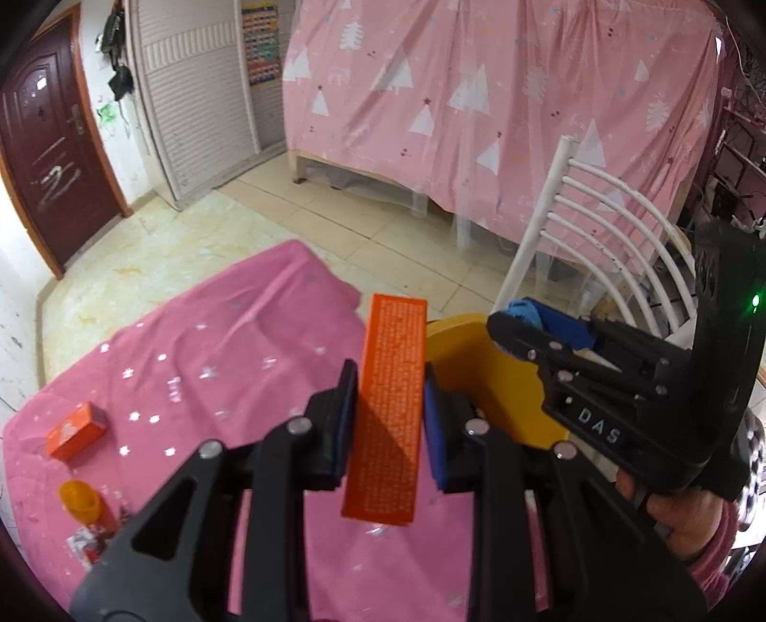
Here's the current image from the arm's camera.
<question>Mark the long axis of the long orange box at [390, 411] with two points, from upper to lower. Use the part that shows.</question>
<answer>[399, 295] and [380, 525]</answer>
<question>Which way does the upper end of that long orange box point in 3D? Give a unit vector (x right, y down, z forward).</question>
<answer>x=0.09, y=-0.83, z=0.55</answer>
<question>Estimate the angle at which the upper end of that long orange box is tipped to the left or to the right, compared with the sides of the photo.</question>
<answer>To the right by 5°.</answer>
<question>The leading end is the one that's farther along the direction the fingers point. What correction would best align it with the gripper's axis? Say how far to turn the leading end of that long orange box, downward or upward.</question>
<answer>Turn it downward by 40°.</answer>
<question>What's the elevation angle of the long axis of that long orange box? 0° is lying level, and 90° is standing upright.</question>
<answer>2°.</answer>
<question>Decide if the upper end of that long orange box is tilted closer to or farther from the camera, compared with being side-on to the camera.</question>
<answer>Farther from the camera.</answer>
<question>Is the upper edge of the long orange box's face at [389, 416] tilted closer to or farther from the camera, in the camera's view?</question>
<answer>Farther from the camera.</answer>
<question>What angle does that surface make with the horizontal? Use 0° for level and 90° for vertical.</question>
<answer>3°.</answer>
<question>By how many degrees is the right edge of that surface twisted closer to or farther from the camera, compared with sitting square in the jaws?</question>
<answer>Farther from the camera by 3°.</answer>
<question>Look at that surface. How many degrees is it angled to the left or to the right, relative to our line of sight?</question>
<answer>To the right by 5°.</answer>
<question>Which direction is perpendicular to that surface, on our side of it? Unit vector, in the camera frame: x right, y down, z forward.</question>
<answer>x=0.06, y=-0.54, z=-0.84</answer>
